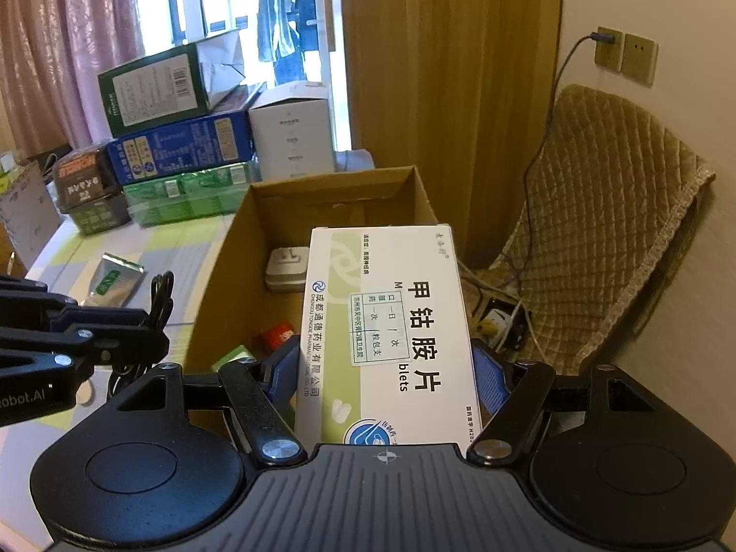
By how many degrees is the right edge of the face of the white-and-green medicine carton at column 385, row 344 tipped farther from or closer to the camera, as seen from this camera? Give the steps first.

Normal (right, down, forward): [-0.05, -0.57, -0.82]
Result: 0 degrees

